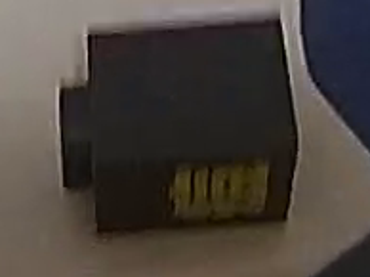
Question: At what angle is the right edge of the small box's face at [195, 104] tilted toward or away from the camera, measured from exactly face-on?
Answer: Away by 1°

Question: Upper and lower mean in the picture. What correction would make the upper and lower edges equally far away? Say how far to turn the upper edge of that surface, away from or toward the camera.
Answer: Turn it toward the camera by 32°

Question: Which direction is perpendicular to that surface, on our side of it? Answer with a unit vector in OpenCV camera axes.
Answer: (0.01, -0.51, -0.86)

